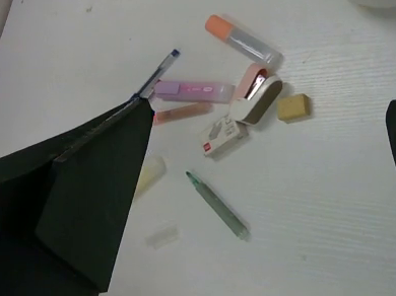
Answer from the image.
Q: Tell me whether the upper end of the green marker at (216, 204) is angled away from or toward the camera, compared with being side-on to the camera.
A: away from the camera
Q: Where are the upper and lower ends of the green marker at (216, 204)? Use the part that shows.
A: (187, 172) and (247, 237)
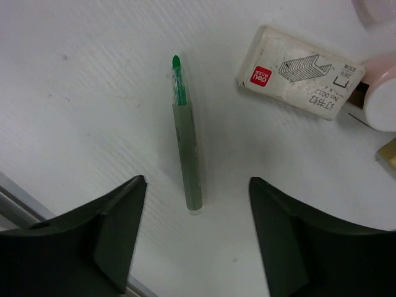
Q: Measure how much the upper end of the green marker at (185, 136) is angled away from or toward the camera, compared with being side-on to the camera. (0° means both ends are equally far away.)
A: 25° toward the camera
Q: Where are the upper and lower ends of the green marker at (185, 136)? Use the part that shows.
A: (175, 55) and (195, 214)
